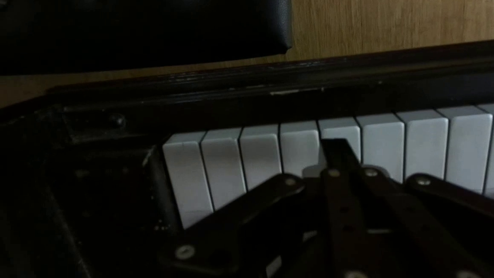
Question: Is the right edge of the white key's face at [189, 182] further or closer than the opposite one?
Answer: closer

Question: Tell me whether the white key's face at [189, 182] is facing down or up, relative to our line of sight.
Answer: down

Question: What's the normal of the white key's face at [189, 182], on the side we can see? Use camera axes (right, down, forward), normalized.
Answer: x=-0.10, y=0.37, z=-0.92

